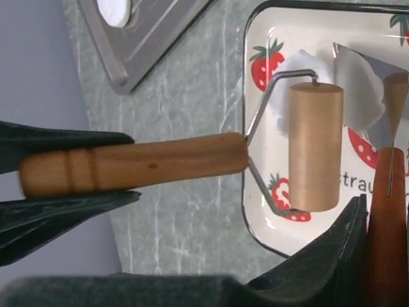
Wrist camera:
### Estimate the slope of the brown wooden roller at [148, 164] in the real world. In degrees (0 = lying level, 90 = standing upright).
67 deg.

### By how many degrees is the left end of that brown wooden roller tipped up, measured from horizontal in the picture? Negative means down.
-7

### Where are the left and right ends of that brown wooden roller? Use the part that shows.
[20, 179] and [247, 152]

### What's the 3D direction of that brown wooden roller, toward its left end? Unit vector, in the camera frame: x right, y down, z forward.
(-0.98, 0.13, -0.17)

